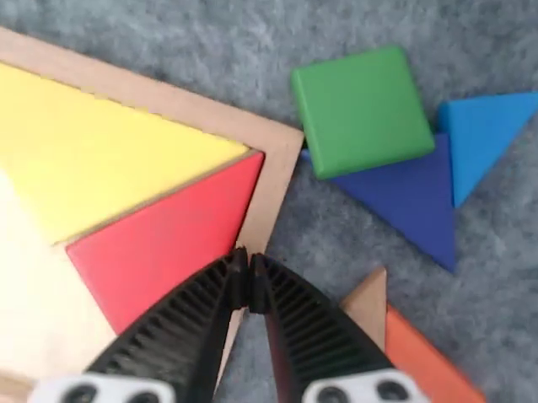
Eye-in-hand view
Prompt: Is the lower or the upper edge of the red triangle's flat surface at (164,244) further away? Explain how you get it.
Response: Normal (right, down, forward): [0.06, 0.14, -0.99]
Result: The lower edge.

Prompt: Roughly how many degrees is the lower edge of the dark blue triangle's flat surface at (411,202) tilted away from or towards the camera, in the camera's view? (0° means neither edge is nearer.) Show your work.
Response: Normal (right, down, forward): [0.02, 0.13, -0.99]
Result: Away from the camera by 8°.

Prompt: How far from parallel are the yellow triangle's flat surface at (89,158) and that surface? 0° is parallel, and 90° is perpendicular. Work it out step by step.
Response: Normal (right, down, forward): [0.05, 0.11, -0.99]
Other normal: [0.02, 0.13, -0.99]
Result: 2°.

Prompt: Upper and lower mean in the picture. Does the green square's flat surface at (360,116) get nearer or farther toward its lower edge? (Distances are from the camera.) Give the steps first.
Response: Normal (right, down, forward): [-0.02, -0.15, -0.99]
Result: Nearer.

